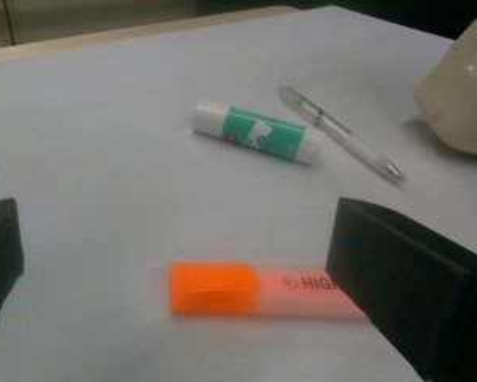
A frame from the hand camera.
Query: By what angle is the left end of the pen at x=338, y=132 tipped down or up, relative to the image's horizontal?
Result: 37 deg up
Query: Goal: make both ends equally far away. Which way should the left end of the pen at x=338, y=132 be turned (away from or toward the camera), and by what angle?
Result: turn it 34 deg toward the camera
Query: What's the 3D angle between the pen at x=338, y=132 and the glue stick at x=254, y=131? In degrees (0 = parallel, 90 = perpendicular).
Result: 43 deg
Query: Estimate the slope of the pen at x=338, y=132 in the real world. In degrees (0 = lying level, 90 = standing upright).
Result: 0 deg
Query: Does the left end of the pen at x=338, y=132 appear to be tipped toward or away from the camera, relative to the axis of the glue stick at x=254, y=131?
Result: away
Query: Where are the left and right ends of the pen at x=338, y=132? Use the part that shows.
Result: x=279, y=88 and x=404, y=182
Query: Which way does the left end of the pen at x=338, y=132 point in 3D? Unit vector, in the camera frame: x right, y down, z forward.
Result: x=-0.49, y=-0.65, z=0.59
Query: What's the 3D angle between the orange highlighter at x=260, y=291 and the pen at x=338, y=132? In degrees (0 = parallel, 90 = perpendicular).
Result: 69 deg
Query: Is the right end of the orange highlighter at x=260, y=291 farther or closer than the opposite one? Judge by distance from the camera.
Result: farther
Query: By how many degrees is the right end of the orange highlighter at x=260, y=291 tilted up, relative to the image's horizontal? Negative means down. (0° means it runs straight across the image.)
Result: -4
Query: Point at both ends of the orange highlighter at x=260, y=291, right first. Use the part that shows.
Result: x=366, y=298 and x=170, y=285
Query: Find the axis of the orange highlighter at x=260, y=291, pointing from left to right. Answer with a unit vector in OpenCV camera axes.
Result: x=0.96, y=0.07, z=0.27
